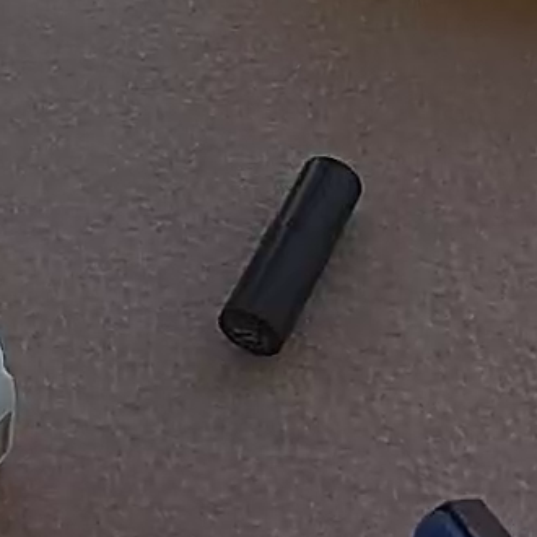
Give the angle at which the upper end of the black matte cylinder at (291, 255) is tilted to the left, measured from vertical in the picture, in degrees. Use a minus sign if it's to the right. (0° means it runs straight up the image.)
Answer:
-28
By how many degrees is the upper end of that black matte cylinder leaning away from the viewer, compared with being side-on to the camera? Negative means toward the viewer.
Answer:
33
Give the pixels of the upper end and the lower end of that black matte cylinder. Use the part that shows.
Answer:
(340, 161) and (241, 348)
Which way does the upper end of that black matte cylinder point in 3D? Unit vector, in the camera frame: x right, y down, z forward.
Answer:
(0.41, -0.75, 0.52)
